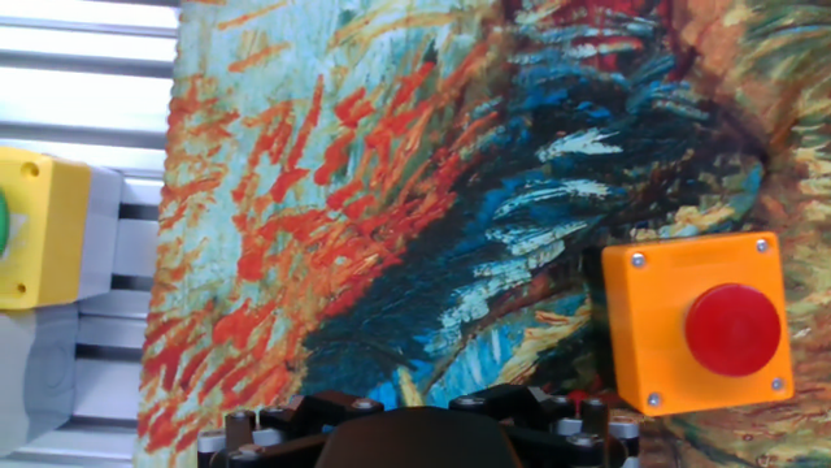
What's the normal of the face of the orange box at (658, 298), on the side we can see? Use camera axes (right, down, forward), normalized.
(0.00, -0.03, -1.00)
